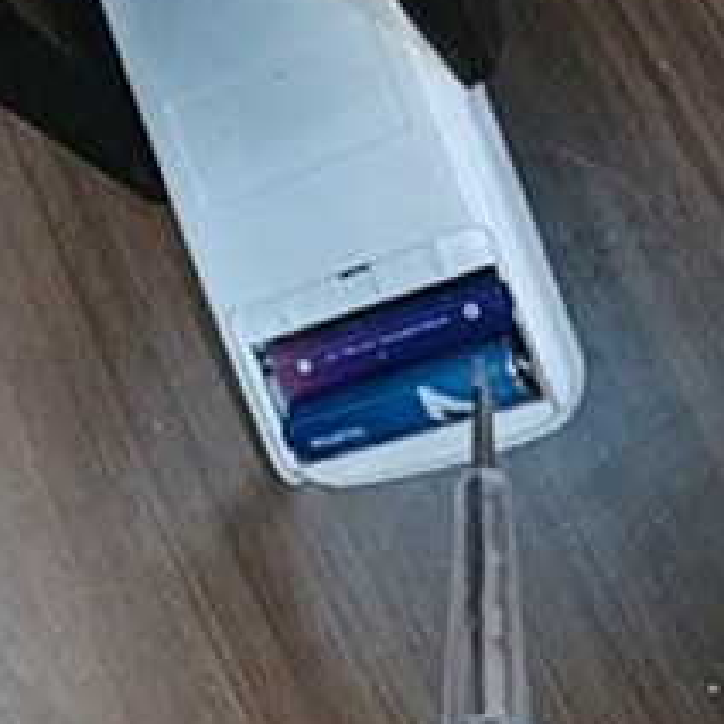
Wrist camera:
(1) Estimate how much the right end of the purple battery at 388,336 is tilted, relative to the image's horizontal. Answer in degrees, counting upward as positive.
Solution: 19
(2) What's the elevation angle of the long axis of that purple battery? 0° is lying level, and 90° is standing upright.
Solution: 32 degrees
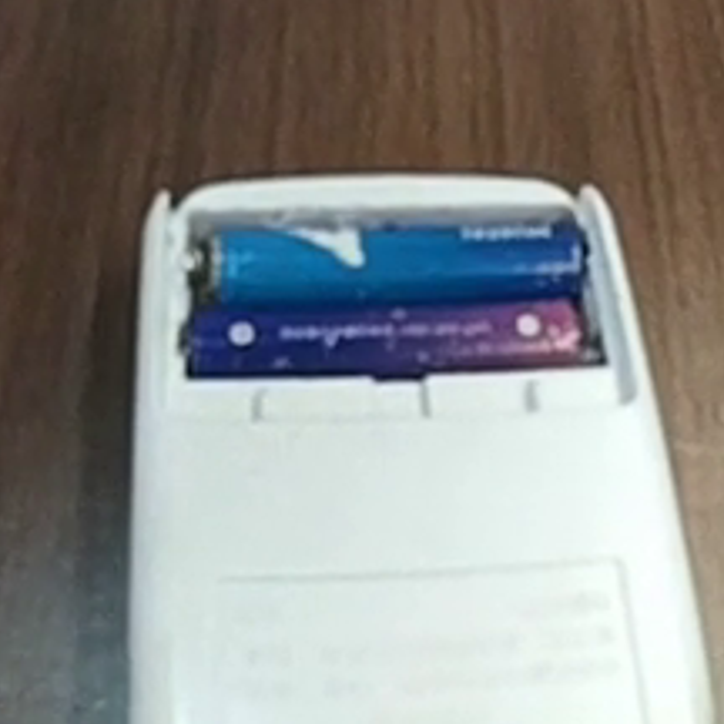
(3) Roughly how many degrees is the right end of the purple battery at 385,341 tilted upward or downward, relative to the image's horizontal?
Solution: 1 degree up
